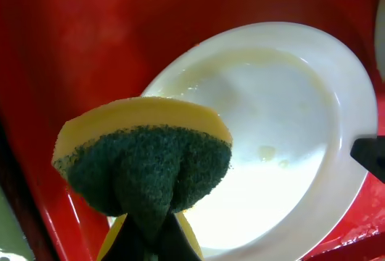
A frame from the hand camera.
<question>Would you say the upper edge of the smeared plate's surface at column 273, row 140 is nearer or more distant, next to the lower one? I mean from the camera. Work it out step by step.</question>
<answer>Normal (right, down, forward): x=0.35, y=0.33, z=-0.88
Result: nearer</answer>
